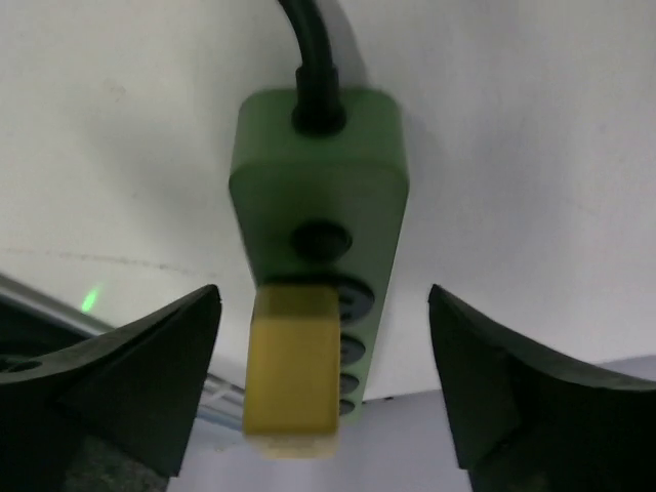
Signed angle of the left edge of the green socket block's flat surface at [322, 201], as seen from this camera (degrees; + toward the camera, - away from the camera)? 3
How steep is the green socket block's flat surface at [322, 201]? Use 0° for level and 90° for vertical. 5°
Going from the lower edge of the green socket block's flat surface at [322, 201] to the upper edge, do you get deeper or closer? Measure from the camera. closer
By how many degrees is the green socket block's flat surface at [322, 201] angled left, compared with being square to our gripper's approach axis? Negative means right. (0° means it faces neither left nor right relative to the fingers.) -4
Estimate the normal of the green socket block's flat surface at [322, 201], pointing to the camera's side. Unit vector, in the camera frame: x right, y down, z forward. x=0.05, y=0.75, z=-0.66
